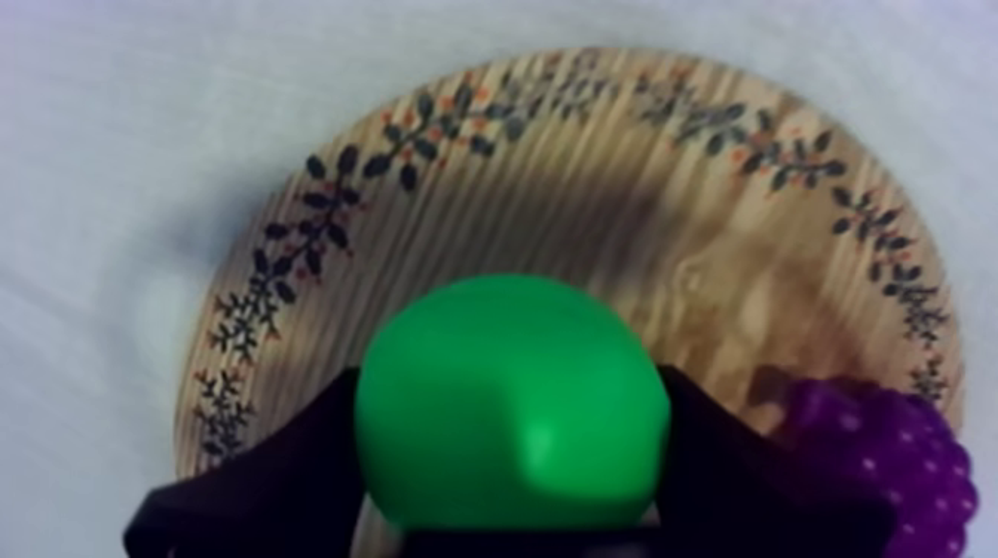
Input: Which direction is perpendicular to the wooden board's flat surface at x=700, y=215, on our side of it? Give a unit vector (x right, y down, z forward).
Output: x=-0.04, y=0.20, z=-0.98
